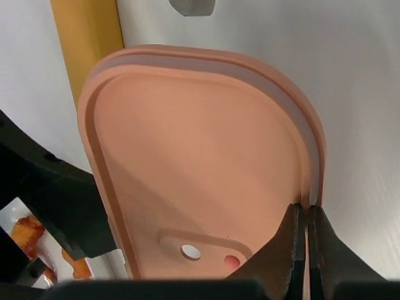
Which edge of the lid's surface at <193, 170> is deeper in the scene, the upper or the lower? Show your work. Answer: Normal (right, down, forward): [-0.44, 0.47, -0.77]
Result: lower
